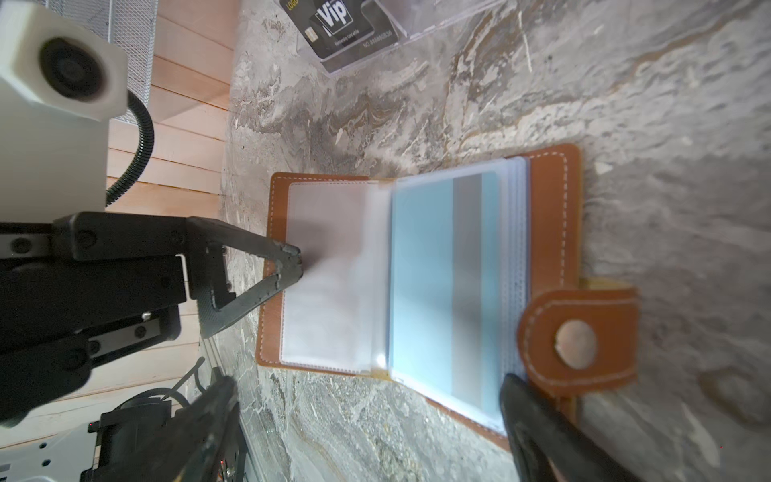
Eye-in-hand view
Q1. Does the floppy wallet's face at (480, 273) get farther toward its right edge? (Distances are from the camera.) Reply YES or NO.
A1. NO

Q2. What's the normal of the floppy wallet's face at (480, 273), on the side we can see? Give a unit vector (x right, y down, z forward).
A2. x=-0.66, y=-0.02, z=-0.75

